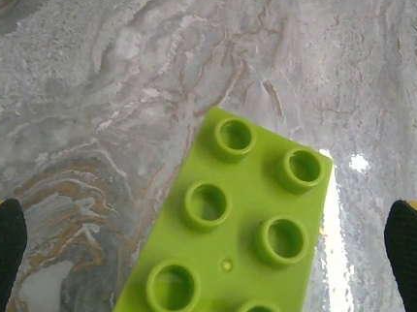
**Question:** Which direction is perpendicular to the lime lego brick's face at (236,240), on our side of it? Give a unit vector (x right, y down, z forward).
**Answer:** x=0.18, y=-0.44, z=-0.88

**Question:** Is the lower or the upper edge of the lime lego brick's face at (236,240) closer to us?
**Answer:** lower

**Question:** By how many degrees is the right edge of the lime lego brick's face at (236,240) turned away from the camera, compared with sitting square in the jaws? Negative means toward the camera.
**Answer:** 10

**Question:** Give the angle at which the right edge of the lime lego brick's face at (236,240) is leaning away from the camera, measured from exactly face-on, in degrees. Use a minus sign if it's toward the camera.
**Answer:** 14

